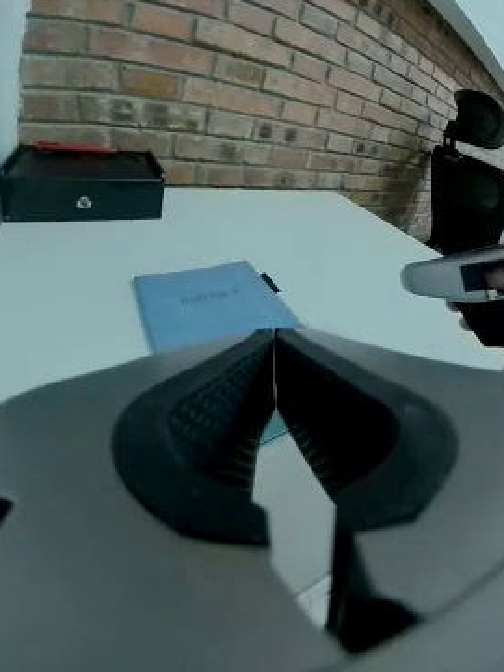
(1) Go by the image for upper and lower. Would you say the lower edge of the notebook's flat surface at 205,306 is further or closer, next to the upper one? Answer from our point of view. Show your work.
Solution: Normal (right, down, forward): [0.18, -0.63, -0.75]
Result: Closer
